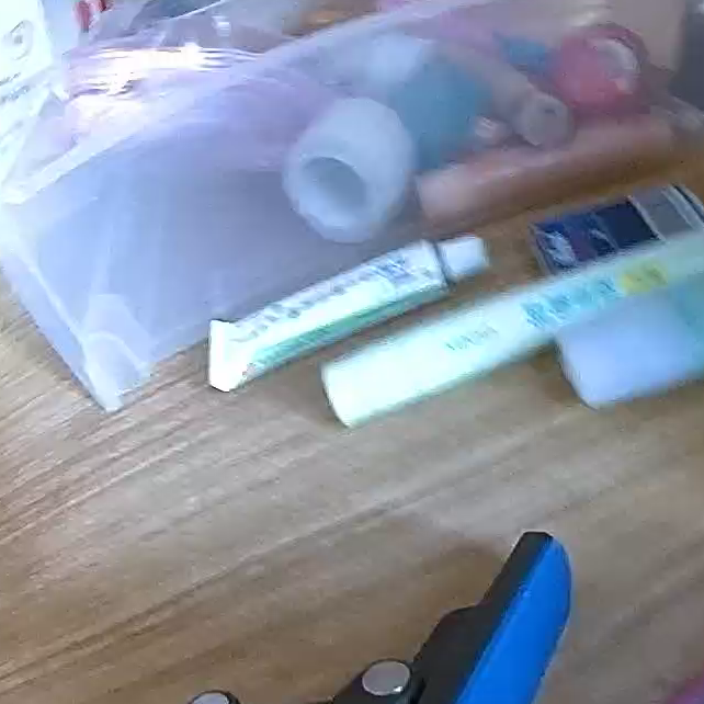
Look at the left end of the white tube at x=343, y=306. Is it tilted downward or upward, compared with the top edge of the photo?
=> Down
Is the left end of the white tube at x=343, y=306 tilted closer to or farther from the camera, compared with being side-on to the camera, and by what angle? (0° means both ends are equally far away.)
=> Farther by 9°
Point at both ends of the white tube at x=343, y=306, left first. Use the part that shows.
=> x=205, y=372 and x=486, y=247
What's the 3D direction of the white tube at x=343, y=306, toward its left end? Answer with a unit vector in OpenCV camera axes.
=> x=-0.91, y=0.37, z=0.15
